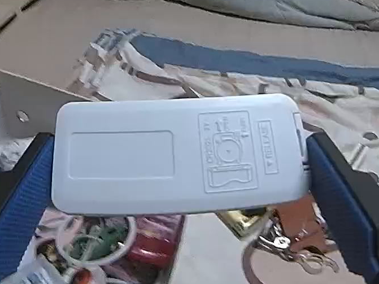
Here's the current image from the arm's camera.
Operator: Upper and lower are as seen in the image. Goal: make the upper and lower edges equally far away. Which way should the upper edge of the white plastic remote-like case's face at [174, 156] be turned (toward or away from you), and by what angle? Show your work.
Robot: Normal (right, down, forward): (0.05, -0.28, -0.96)
Result: Turn it 14 deg toward me
